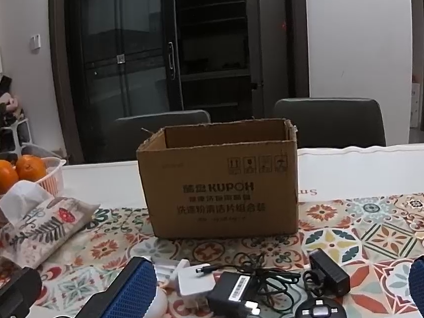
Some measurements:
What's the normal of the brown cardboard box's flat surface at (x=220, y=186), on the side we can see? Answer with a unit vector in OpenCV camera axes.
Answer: x=-0.17, y=0.33, z=-0.93
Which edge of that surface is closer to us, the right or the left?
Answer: right
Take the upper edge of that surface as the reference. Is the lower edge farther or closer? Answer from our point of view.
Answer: farther
